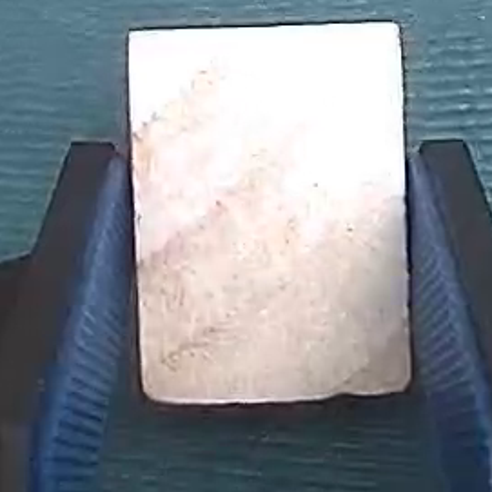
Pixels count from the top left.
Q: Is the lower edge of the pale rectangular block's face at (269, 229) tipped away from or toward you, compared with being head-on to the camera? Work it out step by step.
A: Normal (right, down, forward): [-0.04, 0.23, -0.97]
Result: away
